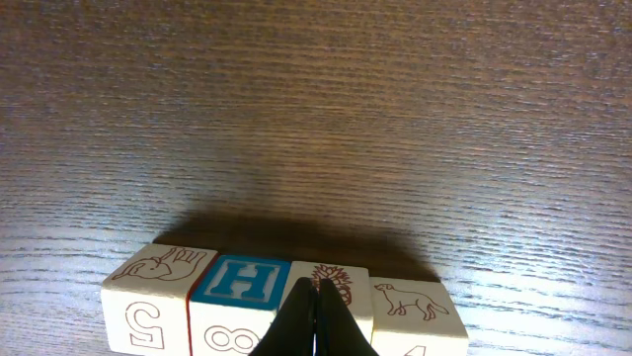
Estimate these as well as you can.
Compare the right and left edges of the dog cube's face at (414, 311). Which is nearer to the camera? Left.
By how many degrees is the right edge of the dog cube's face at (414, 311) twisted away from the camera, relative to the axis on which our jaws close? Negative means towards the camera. 4
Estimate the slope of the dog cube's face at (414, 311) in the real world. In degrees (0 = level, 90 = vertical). 88°.
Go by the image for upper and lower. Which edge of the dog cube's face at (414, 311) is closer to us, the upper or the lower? Lower.
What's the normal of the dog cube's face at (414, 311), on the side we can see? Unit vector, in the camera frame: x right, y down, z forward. (0.07, -0.94, -0.33)
